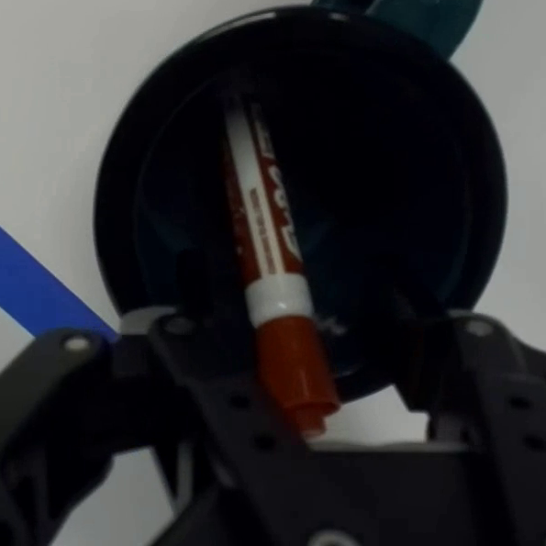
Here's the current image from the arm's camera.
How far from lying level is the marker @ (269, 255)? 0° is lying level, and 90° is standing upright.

47°

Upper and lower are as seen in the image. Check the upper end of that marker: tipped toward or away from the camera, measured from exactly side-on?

Away from the camera

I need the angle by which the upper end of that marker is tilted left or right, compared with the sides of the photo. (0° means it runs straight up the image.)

Left by 12°

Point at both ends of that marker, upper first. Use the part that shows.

(232, 81) and (308, 437)

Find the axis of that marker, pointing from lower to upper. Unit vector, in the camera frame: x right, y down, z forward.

(-0.18, -0.89, 0.43)

